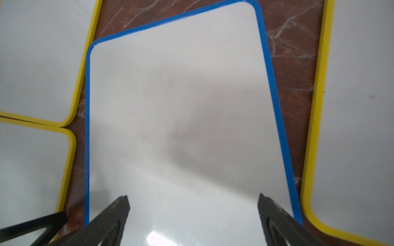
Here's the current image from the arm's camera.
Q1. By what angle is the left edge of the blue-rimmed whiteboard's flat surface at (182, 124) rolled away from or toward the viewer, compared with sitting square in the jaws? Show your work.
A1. Normal (right, down, forward): x=-0.17, y=-0.14, z=-0.98
Line between the fingertips: x=1.00, y=0.01, z=0.03
Result: Away by 11°.

